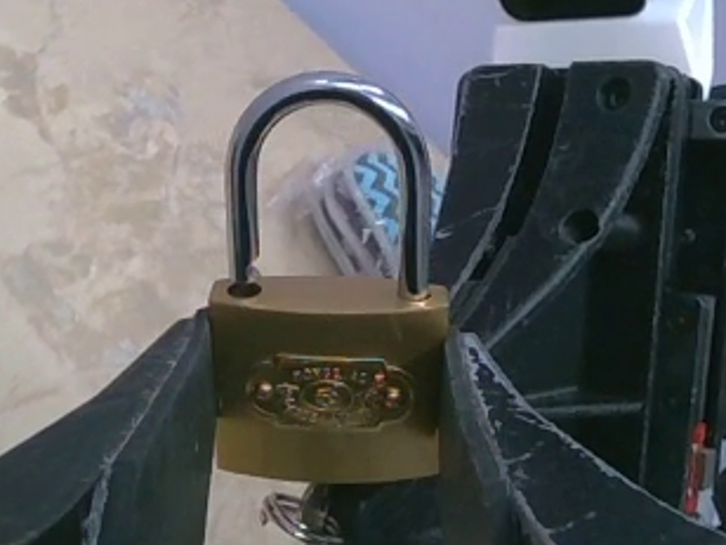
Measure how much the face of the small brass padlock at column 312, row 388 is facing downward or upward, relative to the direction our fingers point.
Up by 28°
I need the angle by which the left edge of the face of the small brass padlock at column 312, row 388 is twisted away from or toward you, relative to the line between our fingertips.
Away by 3°
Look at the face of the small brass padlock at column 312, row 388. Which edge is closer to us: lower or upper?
Upper
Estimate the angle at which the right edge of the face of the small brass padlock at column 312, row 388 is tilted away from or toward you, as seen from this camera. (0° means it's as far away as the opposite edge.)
Toward by 7°
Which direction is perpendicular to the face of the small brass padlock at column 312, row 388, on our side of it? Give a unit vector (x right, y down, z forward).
x=-0.05, y=0.40, z=-0.91
